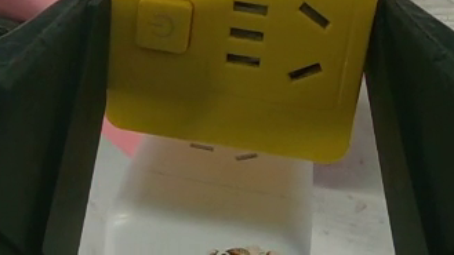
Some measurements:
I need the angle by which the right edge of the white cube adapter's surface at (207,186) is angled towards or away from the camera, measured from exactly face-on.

8° away from the camera

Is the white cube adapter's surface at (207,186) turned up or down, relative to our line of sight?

Up

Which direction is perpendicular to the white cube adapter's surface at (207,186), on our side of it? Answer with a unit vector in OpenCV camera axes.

x=0.11, y=-0.79, z=-0.61

